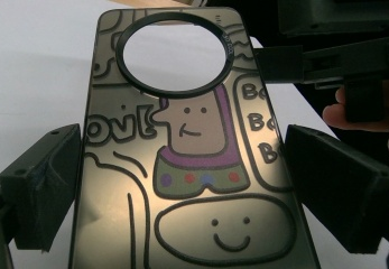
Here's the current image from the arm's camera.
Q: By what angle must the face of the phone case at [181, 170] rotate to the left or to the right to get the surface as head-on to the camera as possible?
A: turn it left by 4°
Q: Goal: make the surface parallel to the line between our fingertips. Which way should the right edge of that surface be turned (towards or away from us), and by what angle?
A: turn it away from us by 1°
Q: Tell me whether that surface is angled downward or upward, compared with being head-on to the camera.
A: up
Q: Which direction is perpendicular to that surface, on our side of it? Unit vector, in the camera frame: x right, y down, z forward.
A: (0.12, -0.44, -0.89)
